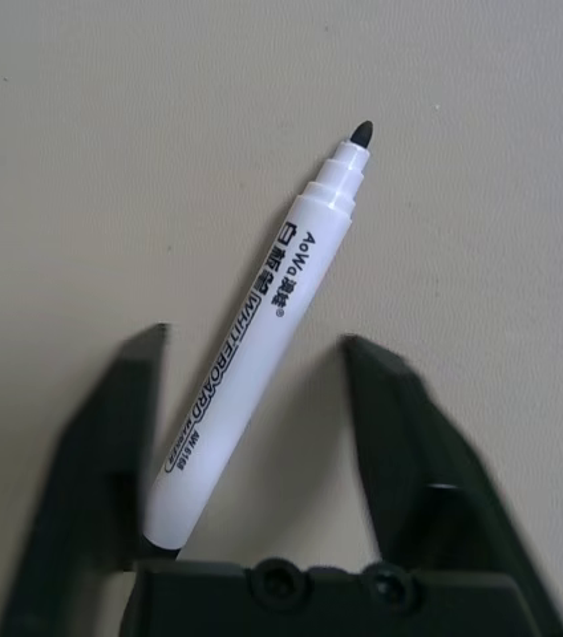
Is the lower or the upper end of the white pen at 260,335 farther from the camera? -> The lower end.
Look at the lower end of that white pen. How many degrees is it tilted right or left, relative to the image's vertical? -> 27 deg left.
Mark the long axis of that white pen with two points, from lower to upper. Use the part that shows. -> 153,545 and 368,122
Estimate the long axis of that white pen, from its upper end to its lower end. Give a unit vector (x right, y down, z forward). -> [-0.45, 0.89, 0.09]
